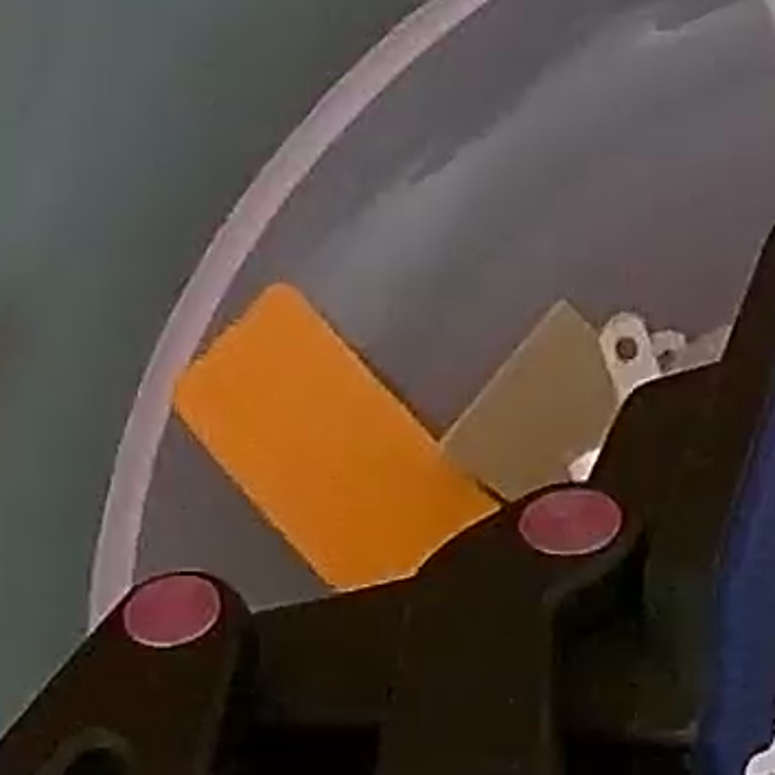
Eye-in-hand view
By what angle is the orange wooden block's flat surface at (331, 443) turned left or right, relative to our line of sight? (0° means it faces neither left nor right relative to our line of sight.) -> 14° left
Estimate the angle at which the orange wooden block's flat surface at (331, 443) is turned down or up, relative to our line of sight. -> 0°
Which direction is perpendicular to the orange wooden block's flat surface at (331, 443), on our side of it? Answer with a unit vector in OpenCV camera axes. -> x=-0.20, y=-0.04, z=-0.98
